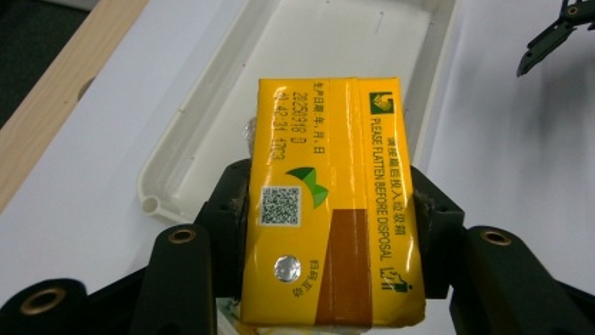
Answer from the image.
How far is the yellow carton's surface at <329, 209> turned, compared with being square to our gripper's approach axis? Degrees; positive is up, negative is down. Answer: 40
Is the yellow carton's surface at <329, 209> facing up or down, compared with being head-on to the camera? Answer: Up
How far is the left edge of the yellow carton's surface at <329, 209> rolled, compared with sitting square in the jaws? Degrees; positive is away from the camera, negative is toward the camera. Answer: 1
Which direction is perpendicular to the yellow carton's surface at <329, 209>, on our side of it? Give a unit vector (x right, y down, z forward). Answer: (0.00, -0.36, -0.93)
